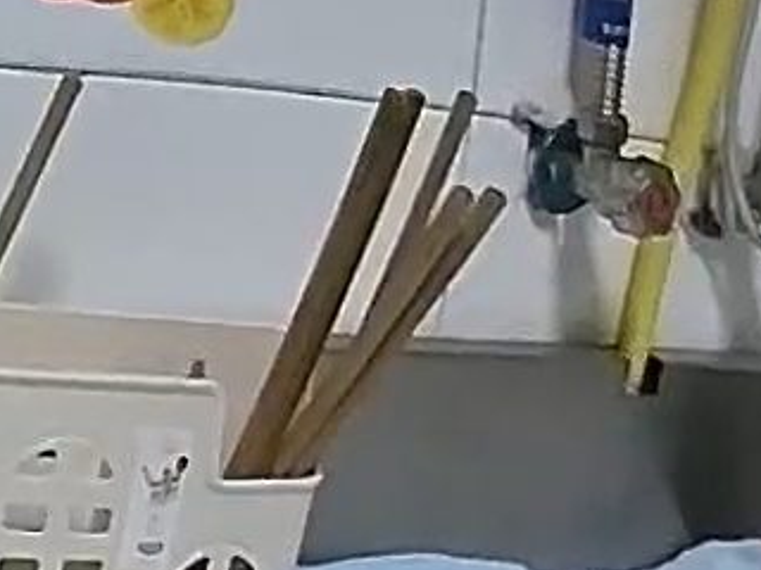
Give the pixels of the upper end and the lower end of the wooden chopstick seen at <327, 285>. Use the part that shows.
<407, 85> and <239, 482>
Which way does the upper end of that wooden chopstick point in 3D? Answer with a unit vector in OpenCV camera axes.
x=0.40, y=-0.86, z=-0.31
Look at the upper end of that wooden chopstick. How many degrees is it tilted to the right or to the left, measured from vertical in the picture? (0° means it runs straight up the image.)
23 degrees right
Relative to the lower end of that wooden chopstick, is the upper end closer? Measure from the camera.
Yes
